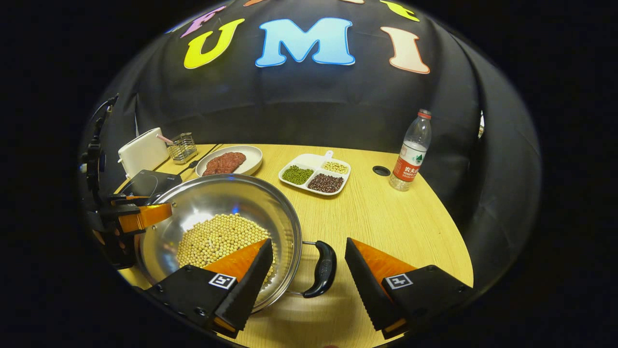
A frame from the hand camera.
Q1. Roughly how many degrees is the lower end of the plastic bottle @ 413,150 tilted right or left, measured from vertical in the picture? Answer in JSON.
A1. {"direction": "left", "degrees": 19}

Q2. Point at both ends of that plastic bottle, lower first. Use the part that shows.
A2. 397,189 and 425,109

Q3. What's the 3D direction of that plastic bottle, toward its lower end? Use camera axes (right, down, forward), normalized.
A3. x=-0.13, y=0.89, z=0.44

